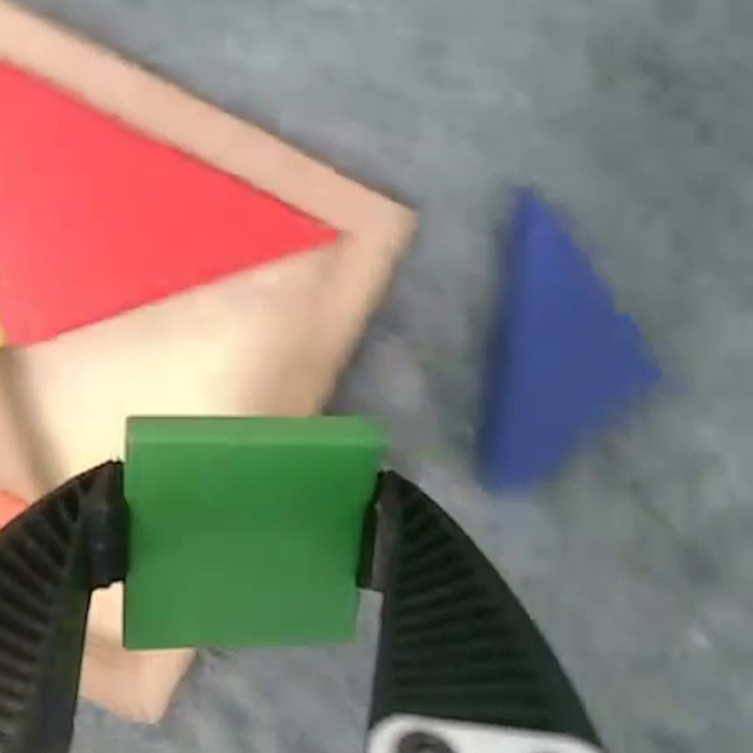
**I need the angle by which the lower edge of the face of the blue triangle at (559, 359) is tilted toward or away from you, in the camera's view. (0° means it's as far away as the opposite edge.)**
10° away

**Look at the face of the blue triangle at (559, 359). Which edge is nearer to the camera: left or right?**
Left

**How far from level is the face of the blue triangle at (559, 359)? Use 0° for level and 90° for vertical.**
1°

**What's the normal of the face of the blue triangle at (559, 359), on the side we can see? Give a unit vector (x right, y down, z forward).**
(0.28, 0.18, -0.94)

